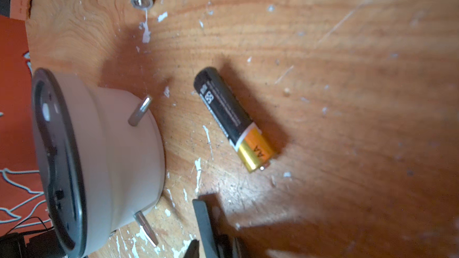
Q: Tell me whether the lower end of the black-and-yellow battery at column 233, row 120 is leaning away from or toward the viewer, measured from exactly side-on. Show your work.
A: Ends: lower column 264, row 168; upper column 201, row 70
Axis, upper to lower (right, down, forward): x=0.54, y=0.79, z=-0.30
Result: toward the viewer
